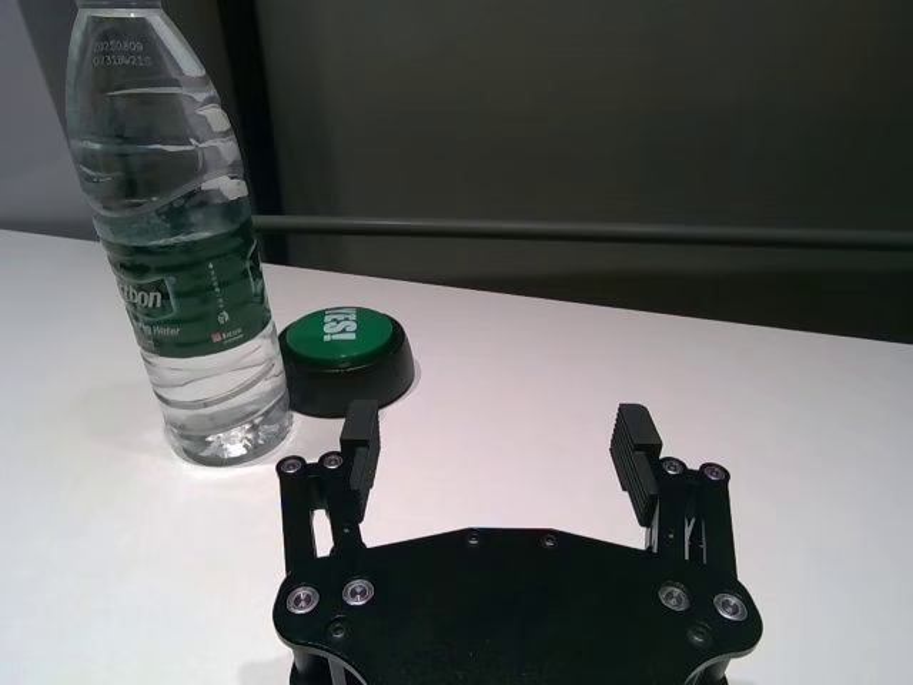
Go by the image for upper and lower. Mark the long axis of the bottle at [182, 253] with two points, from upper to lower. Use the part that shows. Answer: [113, 0] and [238, 462]
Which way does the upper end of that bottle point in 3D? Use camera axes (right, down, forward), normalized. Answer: x=-0.02, y=-0.88, z=-0.48
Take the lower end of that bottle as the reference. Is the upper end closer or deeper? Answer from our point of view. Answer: closer
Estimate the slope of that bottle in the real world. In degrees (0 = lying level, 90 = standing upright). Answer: 88°
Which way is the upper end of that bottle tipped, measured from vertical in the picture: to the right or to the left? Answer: to the left
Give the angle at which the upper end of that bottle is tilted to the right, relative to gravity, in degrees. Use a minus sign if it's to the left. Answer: 0
